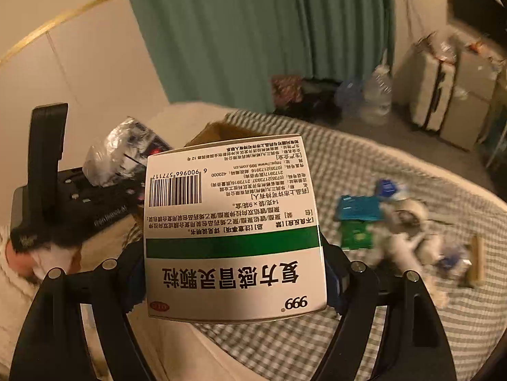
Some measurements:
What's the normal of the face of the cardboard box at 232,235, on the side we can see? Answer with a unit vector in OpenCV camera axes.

(-0.03, -0.32, -0.95)

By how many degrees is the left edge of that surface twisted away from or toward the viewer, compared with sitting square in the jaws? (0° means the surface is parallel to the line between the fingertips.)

away by 6°

